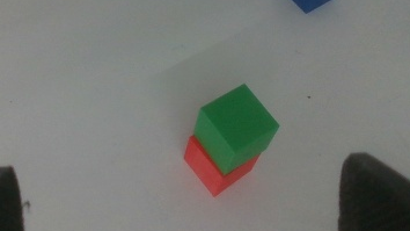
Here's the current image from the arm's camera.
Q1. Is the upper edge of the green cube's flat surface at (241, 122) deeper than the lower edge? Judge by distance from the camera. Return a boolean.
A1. true

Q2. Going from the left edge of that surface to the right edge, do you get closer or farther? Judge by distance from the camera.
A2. farther

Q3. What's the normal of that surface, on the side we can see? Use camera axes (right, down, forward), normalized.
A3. [0.16, -0.36, -0.92]

